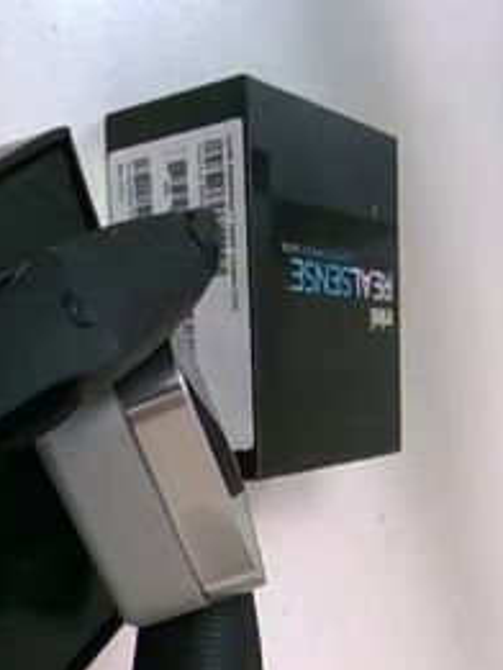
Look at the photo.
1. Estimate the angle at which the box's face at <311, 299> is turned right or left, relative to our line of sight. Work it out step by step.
Normal (right, down, forward): [0.88, -0.05, -0.48]
Result: 64° right
